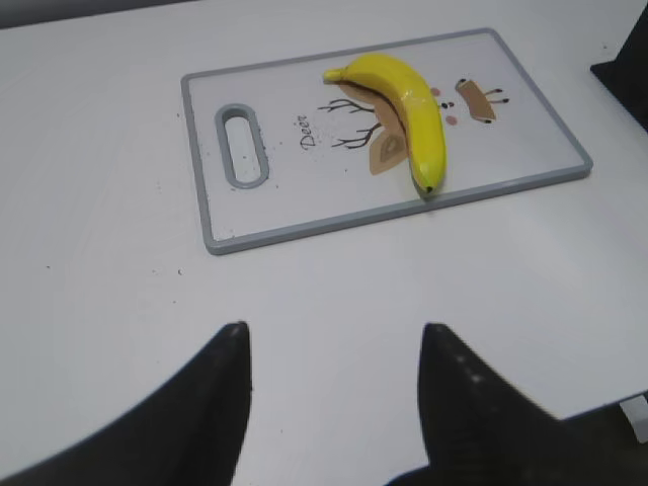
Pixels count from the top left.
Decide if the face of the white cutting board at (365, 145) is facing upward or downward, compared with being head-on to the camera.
up

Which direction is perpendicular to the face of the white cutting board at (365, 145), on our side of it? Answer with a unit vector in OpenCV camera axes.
(0.00, -0.53, -0.85)

